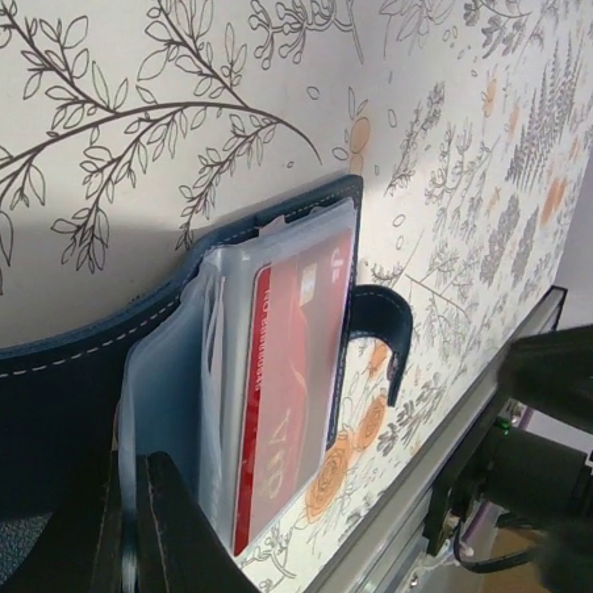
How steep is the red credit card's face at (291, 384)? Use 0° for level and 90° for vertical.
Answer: 2 degrees
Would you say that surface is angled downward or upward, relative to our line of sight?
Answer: down
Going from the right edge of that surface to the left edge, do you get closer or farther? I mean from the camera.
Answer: closer
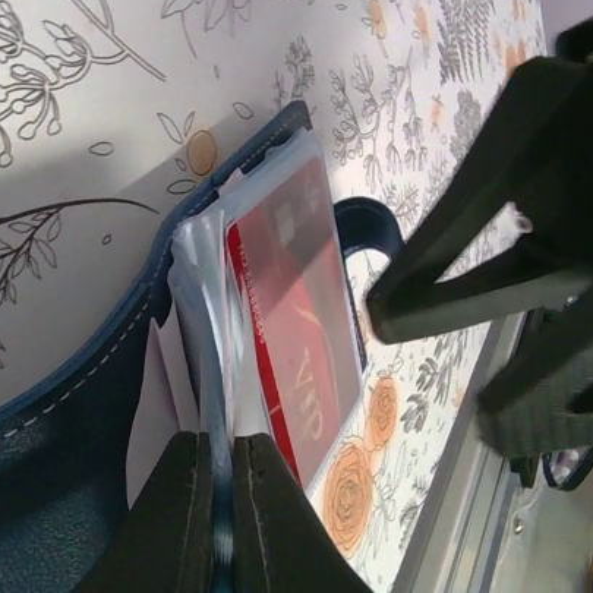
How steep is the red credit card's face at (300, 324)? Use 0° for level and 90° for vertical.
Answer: 2 degrees
